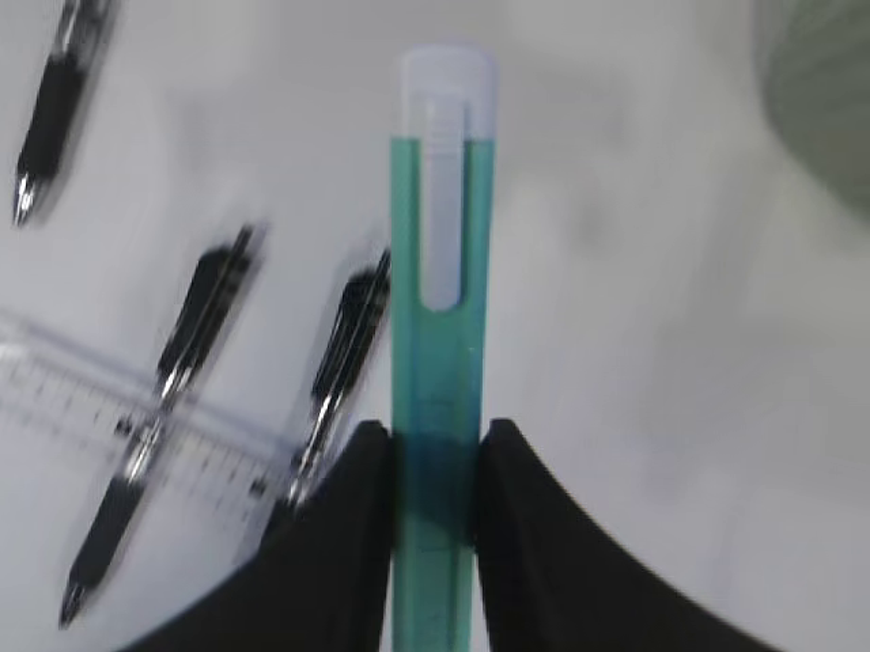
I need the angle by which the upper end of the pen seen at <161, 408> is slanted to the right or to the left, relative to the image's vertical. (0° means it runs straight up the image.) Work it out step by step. Ends: upper <241, 224>; lower <66, 628>
Result: to the right by 23 degrees
